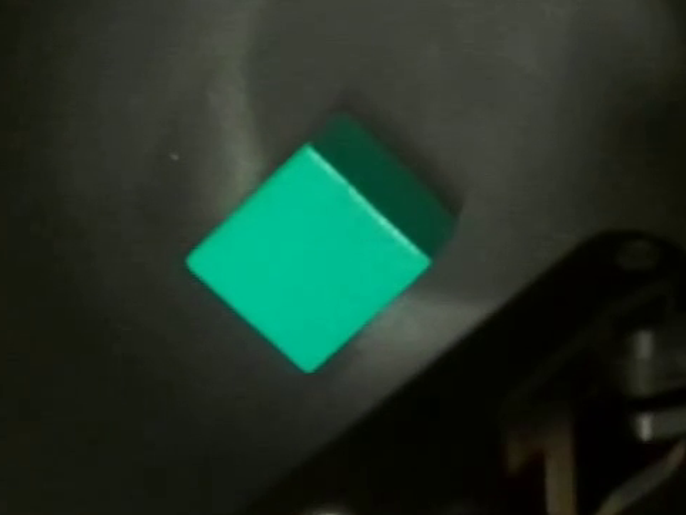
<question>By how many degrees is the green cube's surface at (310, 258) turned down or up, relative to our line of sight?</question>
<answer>26 degrees down</answer>
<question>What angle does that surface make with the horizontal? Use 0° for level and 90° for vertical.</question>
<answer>4 degrees</answer>
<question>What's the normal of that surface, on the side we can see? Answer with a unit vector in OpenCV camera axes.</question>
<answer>(-0.28, 0.43, -0.86)</answer>
